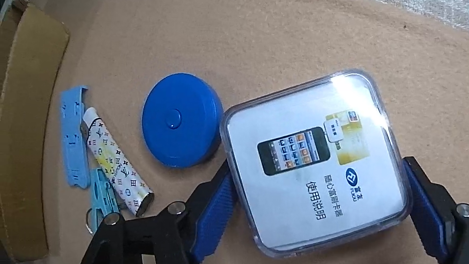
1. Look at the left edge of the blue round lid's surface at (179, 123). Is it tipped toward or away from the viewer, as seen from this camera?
away from the viewer
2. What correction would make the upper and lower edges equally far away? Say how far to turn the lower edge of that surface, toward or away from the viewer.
turn it away from the viewer by 5°
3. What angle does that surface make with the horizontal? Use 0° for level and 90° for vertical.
2°
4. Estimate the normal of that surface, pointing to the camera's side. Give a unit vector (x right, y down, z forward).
(-0.35, -0.03, -0.94)
